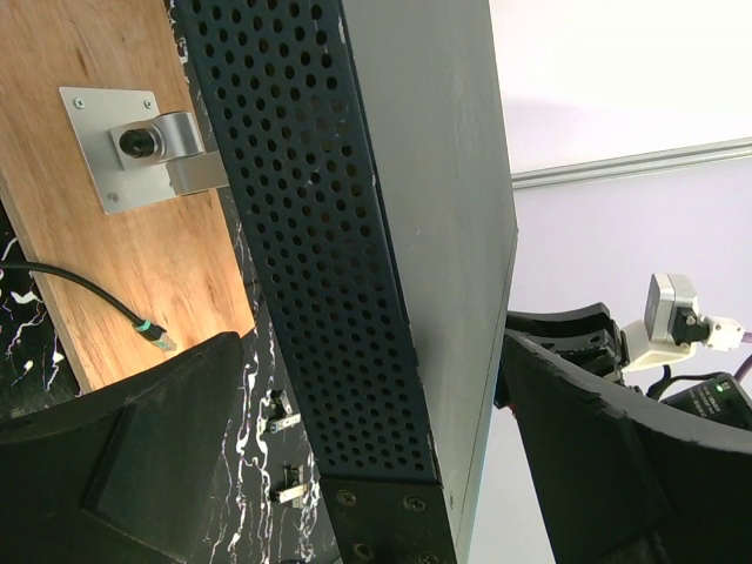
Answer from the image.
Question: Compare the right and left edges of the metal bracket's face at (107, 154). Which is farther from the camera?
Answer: right

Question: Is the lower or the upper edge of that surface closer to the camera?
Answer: lower

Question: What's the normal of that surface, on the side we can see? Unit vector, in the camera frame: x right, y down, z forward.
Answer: [0.94, -0.10, -0.33]

